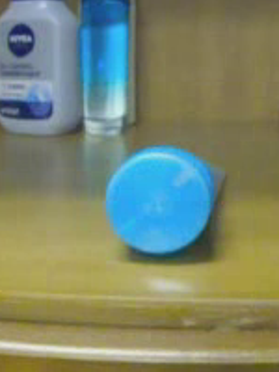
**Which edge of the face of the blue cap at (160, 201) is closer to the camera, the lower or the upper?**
The upper edge

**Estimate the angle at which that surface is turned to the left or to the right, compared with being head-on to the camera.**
5 degrees to the left

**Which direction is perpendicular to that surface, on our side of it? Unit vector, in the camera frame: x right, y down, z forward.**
(-0.12, 0.17, -0.98)

